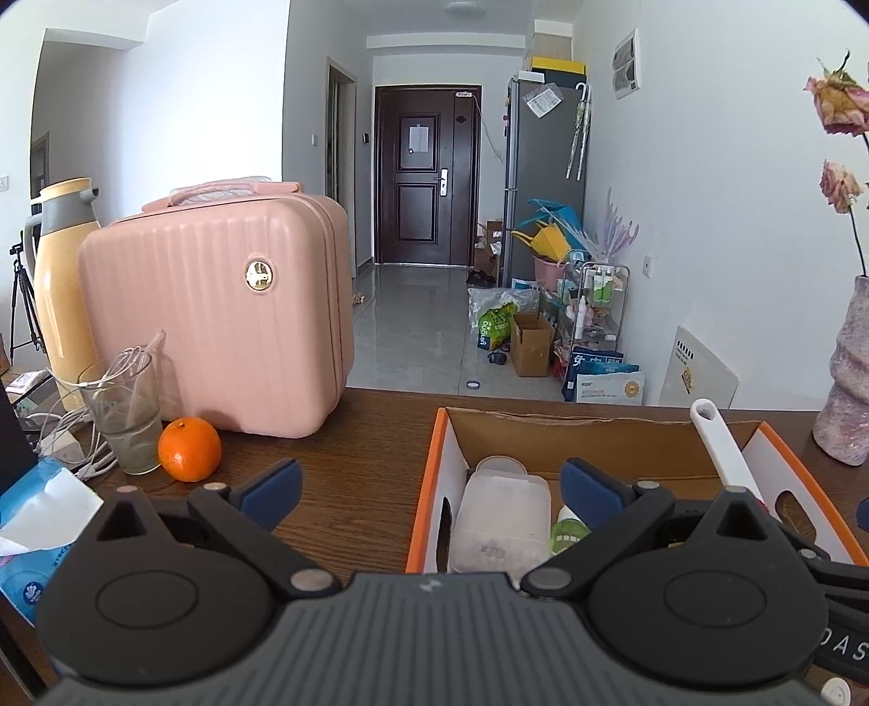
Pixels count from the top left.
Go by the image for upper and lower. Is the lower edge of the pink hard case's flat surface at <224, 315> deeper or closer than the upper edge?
Deeper

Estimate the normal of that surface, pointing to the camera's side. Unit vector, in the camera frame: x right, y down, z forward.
[-0.03, 0.42, -0.91]

